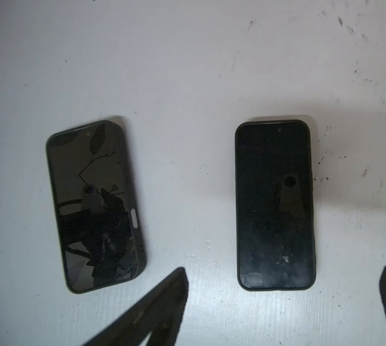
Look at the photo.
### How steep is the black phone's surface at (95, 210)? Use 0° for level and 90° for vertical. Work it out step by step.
Normal (right, down, forward): x=-0.45, y=-0.07, z=-0.89
Up: x=-0.45, y=-0.08, z=-0.89
Result: 0 degrees

